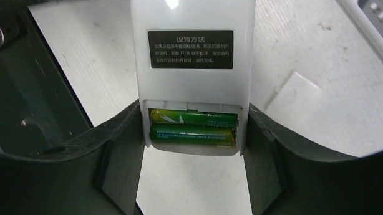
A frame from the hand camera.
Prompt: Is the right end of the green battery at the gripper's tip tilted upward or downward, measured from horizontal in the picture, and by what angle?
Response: 4° downward

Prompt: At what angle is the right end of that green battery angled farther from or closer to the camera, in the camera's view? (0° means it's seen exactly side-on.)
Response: 11° closer to the camera

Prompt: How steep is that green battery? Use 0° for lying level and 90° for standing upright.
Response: 0°

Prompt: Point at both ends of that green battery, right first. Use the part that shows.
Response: (237, 121) and (150, 115)

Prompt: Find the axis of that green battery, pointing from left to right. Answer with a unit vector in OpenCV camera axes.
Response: x=0.98, y=0.07, z=-0.20

